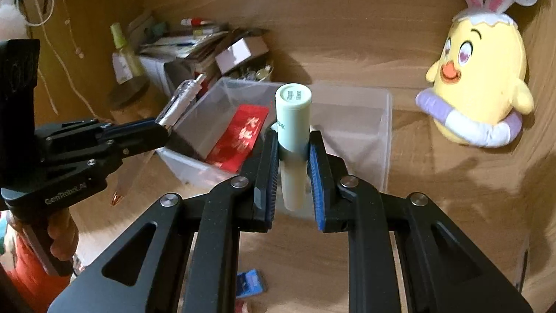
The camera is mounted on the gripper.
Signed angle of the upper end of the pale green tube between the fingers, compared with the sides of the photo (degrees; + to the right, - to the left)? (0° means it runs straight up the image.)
0
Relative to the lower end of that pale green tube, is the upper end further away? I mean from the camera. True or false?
False.
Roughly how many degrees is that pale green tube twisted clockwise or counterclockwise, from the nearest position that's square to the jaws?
Counterclockwise by 1 degree.
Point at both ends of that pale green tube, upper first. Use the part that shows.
293,83 and 293,212
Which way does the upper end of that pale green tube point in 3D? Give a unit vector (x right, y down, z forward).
(-0.04, -0.71, -0.70)
